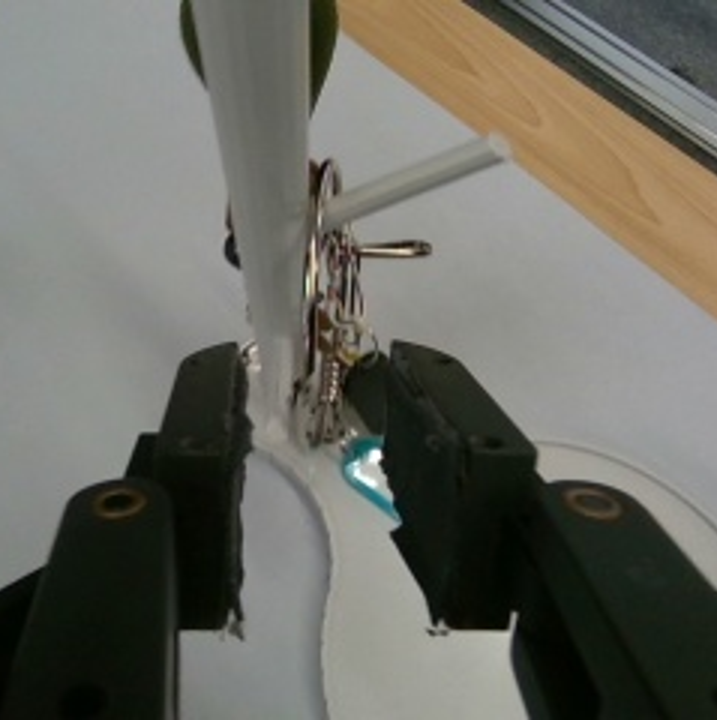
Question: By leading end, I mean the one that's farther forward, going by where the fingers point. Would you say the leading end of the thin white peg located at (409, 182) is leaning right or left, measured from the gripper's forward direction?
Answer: left

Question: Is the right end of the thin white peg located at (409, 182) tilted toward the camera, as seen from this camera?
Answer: yes

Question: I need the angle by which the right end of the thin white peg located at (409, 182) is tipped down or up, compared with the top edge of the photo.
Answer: up by 22°

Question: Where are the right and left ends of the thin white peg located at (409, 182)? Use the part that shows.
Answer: (506, 143) and (320, 218)

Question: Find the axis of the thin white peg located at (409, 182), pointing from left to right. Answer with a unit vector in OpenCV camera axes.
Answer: [0.88, -0.23, -0.42]

